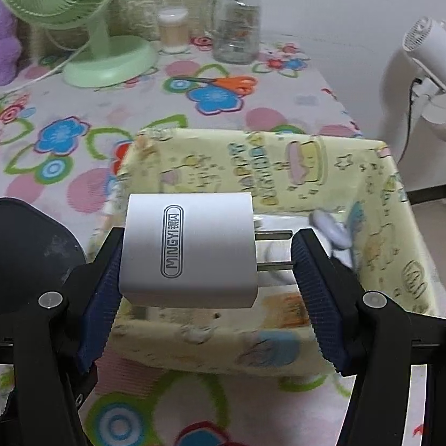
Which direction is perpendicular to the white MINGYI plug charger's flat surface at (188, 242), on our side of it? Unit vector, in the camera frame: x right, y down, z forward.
[0.00, -0.42, -0.91]
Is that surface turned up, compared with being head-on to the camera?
Yes.
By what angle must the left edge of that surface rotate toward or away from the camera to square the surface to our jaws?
Turn it 2 degrees toward the camera.
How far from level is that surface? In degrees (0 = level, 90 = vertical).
11 degrees.
